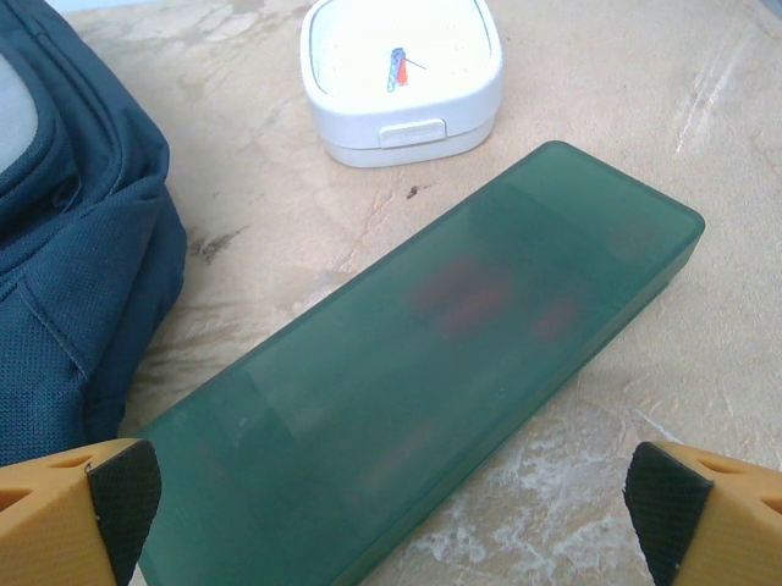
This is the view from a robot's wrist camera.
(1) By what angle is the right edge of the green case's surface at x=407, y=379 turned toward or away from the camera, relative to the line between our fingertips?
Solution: toward by 5 degrees
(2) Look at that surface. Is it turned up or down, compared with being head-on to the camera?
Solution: up
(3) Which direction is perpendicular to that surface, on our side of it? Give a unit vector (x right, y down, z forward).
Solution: [-0.09, -0.58, -0.81]
